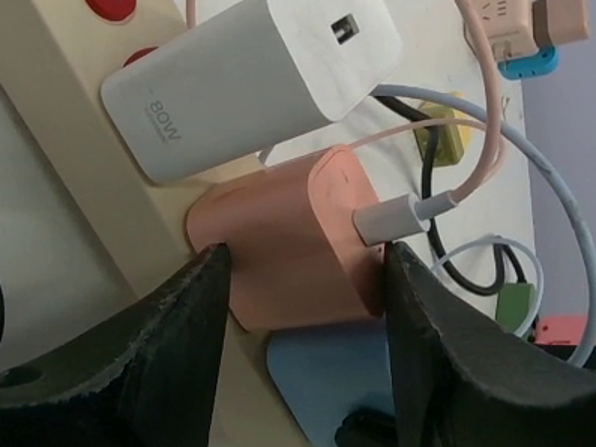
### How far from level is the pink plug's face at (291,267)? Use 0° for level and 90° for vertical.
88°

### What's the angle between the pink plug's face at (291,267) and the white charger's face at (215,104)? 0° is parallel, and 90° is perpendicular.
3°

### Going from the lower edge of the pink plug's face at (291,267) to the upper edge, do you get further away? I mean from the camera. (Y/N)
N

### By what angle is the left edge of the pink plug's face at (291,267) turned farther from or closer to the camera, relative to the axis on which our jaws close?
24° farther

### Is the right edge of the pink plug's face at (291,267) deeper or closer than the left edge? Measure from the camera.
closer

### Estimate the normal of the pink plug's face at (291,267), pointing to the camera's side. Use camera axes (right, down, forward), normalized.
(-0.45, 0.49, -0.75)

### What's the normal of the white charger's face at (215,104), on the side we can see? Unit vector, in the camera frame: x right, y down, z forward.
(-0.46, 0.52, -0.71)

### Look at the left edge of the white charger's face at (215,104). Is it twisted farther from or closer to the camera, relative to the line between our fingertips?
farther

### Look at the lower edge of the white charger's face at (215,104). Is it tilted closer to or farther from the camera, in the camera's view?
farther

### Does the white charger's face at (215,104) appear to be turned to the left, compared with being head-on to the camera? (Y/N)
Y

